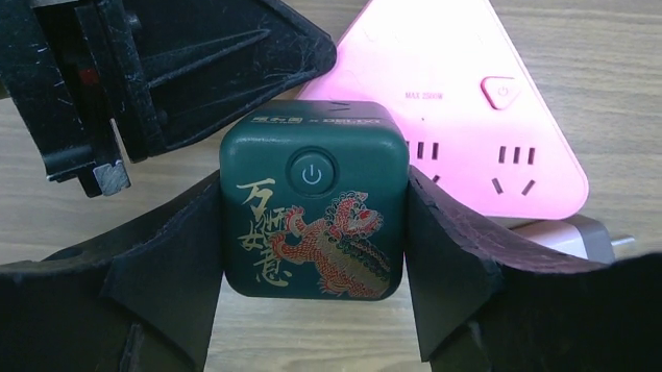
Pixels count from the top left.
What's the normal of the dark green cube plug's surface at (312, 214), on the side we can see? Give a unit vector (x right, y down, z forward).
x=-0.02, y=0.29, z=-0.96

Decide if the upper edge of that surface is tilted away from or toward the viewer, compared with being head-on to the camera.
Toward.

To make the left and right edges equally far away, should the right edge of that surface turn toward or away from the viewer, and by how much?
Turn it 4° away from the viewer.

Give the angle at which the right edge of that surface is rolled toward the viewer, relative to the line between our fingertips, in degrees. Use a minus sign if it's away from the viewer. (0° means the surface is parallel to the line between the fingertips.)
1

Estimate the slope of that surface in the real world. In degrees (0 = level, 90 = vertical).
9°.

